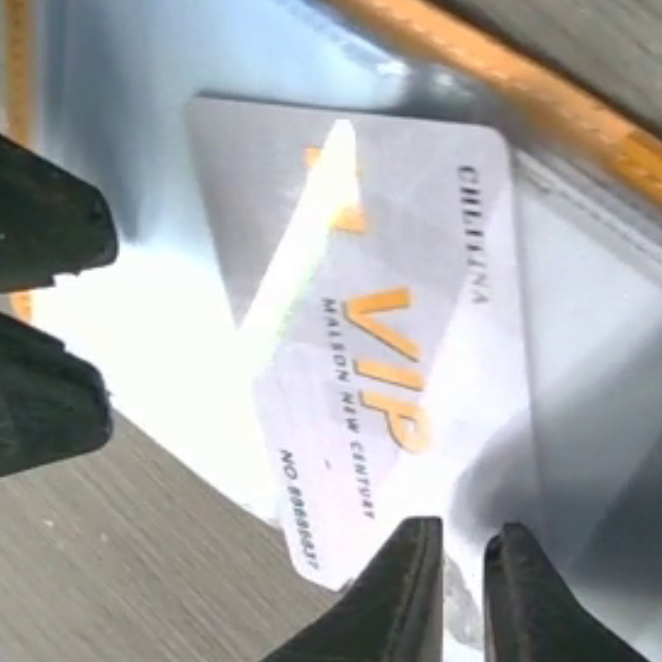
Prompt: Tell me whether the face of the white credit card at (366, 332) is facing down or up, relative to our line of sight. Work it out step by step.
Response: Normal (right, down, forward): (-0.66, 0.41, -0.63)
Result: Down.

